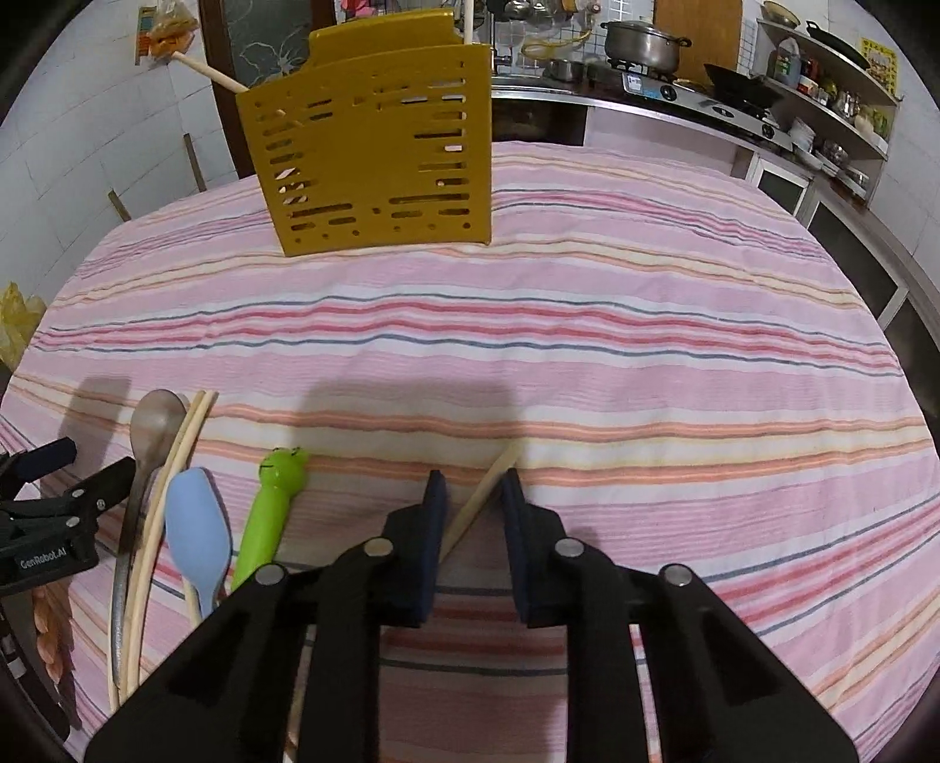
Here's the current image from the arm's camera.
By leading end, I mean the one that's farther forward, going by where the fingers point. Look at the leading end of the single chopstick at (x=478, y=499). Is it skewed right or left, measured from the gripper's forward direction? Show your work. Ends: upper (x=519, y=437); lower (x=435, y=559)
Axis, lower to upper (right, down, forward): x=0.55, y=-0.68, z=0.49
Fingers: x=0.00, y=-0.24, z=0.97
Result: right
